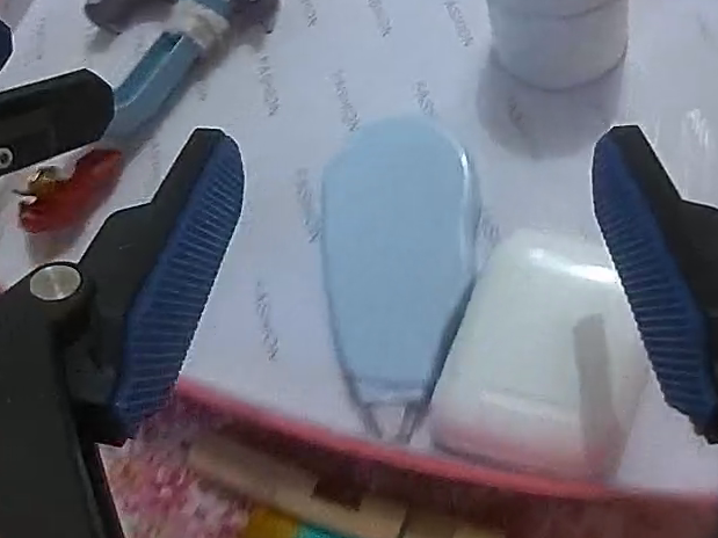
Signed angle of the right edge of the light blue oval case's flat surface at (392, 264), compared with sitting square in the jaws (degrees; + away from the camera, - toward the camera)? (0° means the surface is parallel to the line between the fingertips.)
-11
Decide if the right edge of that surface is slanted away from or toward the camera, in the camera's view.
Toward.
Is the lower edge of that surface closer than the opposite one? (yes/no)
Yes.
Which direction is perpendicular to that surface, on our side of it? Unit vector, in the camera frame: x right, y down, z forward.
x=-0.26, y=-0.29, z=-0.92
